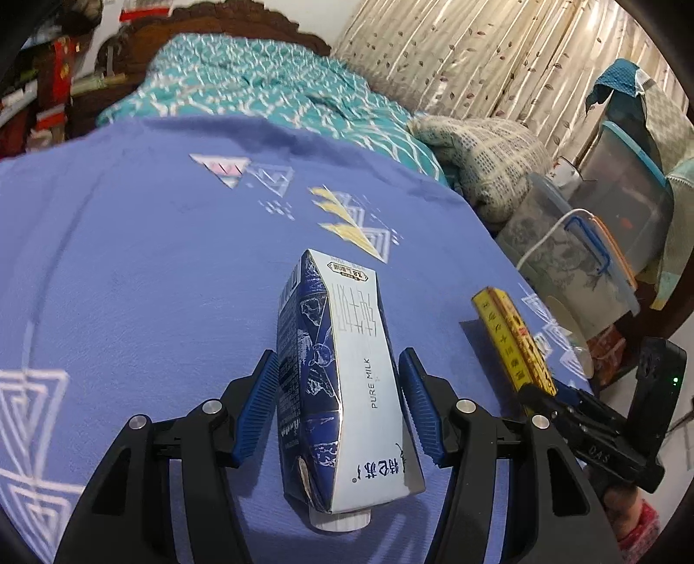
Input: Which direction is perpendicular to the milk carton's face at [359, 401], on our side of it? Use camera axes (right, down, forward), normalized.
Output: x=0.46, y=-0.59, z=-0.66
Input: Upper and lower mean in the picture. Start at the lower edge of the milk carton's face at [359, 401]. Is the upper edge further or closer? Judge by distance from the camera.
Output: further
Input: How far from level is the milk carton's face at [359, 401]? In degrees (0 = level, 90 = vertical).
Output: 6°
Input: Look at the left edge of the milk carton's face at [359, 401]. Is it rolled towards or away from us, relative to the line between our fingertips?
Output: towards us
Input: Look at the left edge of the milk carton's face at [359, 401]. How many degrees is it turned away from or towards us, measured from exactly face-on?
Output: towards us by 31°
